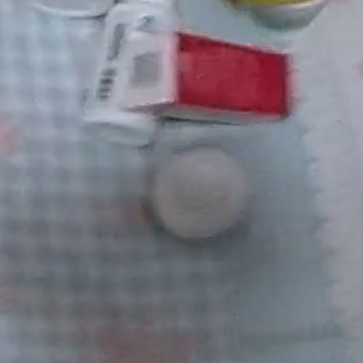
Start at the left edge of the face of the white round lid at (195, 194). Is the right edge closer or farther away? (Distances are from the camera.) farther away
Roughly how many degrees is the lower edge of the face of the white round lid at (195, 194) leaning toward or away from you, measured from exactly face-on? toward by 10°
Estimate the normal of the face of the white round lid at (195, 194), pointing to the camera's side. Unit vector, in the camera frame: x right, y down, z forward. (0.14, -0.19, -0.97)
